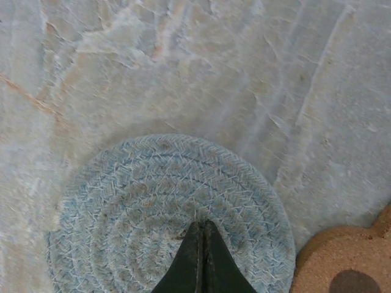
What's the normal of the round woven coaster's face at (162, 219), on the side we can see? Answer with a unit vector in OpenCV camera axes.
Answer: x=-0.09, y=0.14, z=-0.99
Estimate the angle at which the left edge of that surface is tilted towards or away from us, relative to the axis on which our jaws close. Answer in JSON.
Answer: {"direction": "away", "degrees": 4}
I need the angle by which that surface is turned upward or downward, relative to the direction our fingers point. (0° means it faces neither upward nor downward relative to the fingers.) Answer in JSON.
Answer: {"direction": "up", "degrees": 18}
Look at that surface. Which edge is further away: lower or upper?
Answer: Lower.
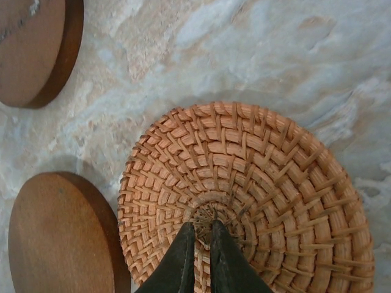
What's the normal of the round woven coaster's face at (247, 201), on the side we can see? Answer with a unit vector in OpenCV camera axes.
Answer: x=-0.52, y=0.03, z=-0.86
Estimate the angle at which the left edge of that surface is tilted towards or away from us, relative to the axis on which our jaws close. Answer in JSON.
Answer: {"direction": "away", "degrees": 30}
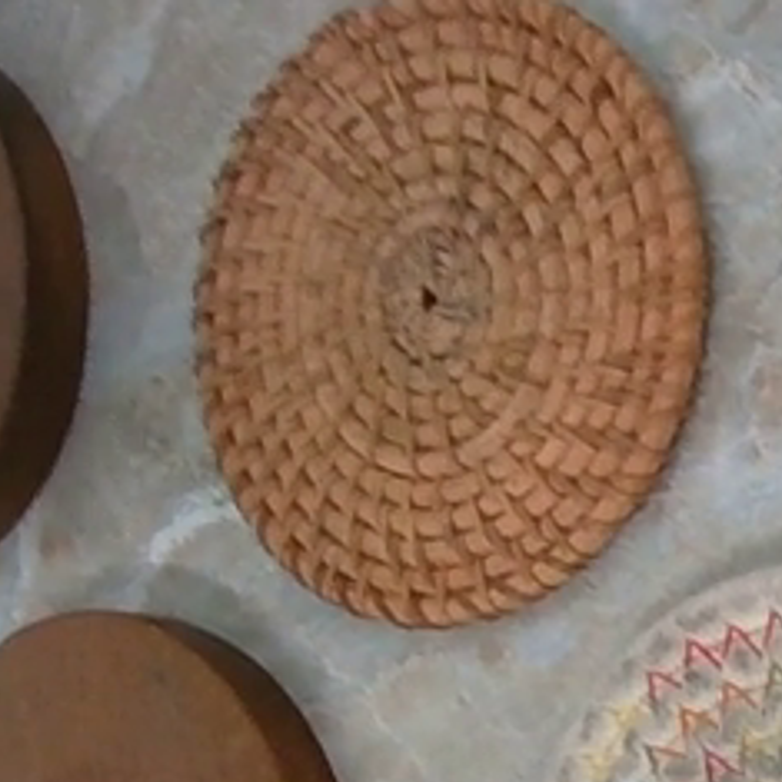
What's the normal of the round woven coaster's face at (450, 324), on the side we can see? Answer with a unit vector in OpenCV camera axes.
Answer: x=-0.71, y=-0.19, z=-0.68
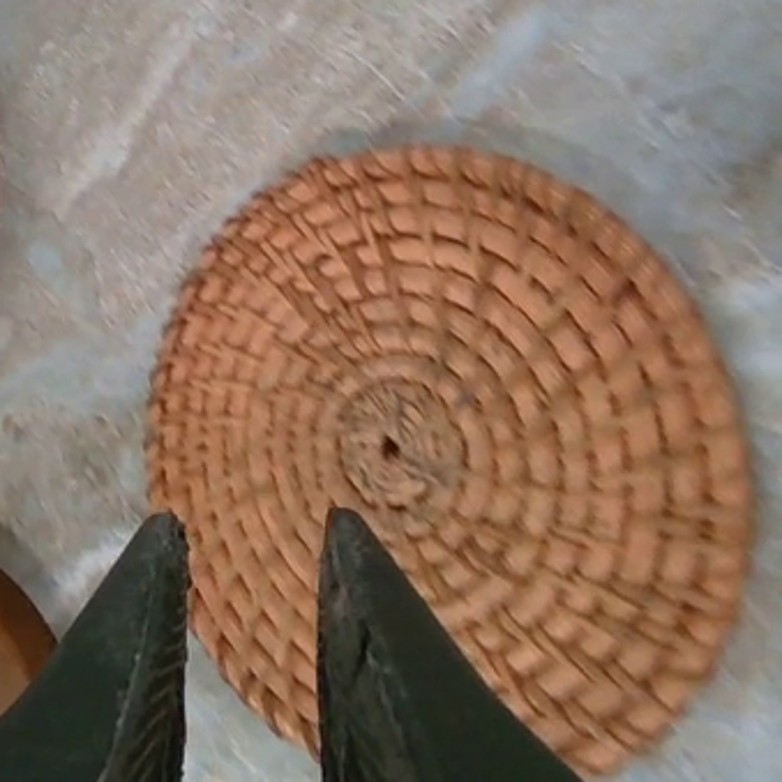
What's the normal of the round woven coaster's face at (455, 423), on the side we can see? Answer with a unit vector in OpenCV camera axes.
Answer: x=-0.44, y=0.04, z=-0.90
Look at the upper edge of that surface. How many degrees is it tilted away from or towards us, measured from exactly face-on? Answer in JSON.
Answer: {"direction": "towards", "degrees": 5}
